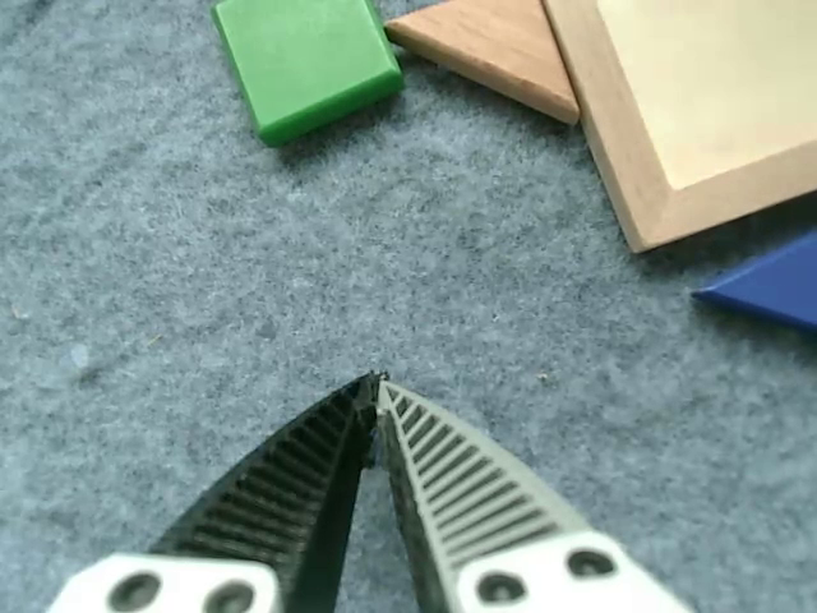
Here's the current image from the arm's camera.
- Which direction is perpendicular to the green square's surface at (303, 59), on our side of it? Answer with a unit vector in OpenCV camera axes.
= (-0.10, -0.07, -0.99)
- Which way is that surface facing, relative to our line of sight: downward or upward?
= upward
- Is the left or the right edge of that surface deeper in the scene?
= the left edge
